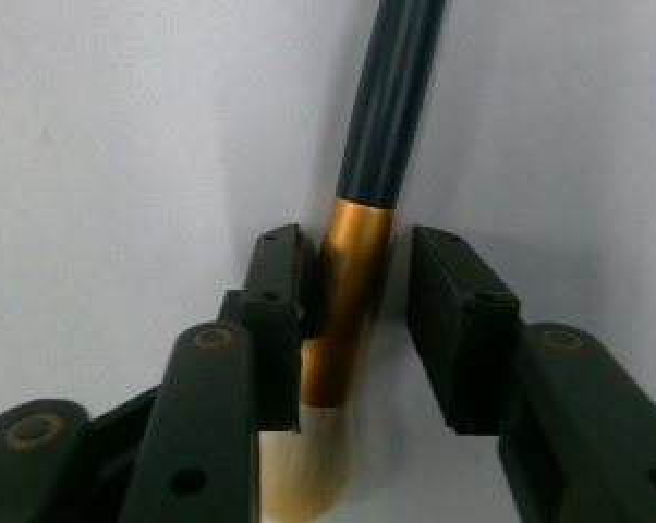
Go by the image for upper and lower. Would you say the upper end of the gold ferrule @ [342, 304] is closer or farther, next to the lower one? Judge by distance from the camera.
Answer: Closer.
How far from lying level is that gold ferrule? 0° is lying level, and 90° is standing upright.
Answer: 6 degrees.
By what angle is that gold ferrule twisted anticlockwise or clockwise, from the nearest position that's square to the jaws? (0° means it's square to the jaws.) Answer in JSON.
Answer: {"direction": "clockwise", "degrees": 11}
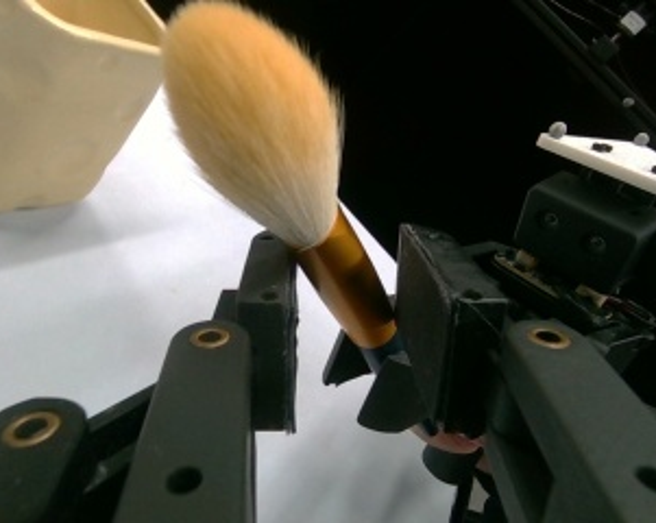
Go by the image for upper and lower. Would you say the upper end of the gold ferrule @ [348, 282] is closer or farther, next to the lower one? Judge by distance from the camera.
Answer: Closer.
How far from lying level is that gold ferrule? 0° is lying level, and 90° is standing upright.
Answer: 25 degrees.
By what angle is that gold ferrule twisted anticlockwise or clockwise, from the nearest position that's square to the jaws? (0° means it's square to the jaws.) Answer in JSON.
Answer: {"direction": "anticlockwise", "degrees": 27}
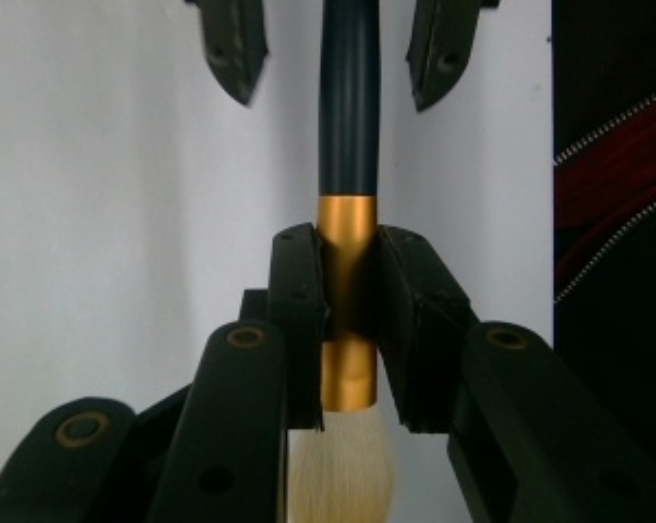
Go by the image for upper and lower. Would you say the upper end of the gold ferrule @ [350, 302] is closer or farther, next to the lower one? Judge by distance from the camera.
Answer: Closer.
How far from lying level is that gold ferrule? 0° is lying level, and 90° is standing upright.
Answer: 1 degree.
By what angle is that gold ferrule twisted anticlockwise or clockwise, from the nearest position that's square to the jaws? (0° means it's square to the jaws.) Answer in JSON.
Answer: {"direction": "anticlockwise", "degrees": 2}
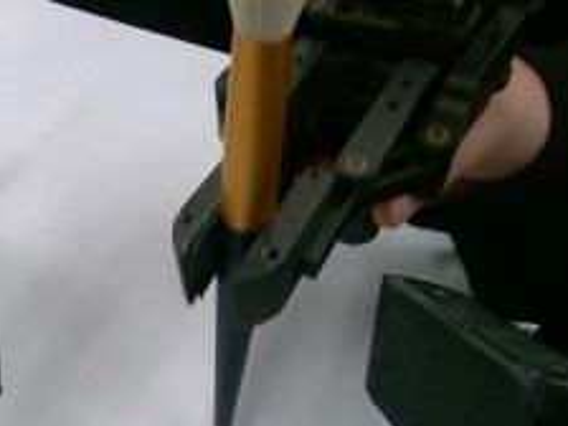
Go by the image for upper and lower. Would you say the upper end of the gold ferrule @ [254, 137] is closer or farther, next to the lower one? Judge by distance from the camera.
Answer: Closer.
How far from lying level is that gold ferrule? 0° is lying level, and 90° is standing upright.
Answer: 77 degrees.
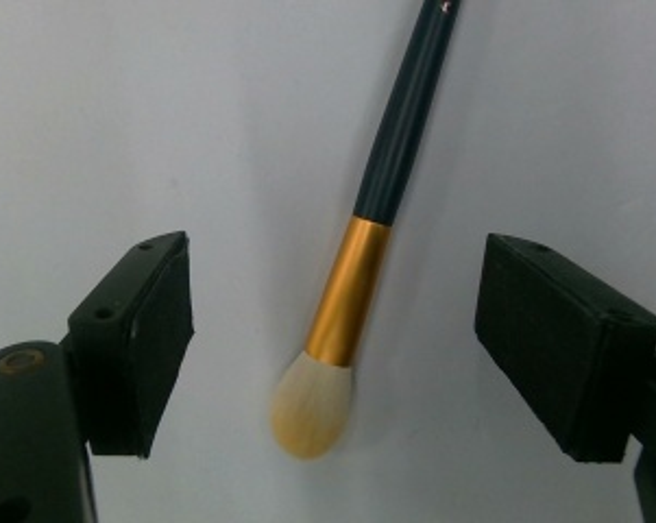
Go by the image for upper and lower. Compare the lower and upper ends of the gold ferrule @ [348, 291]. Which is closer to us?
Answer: Upper.
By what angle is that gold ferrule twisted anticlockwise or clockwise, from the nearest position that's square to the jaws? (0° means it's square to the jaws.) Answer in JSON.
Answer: {"direction": "clockwise", "degrees": 18}
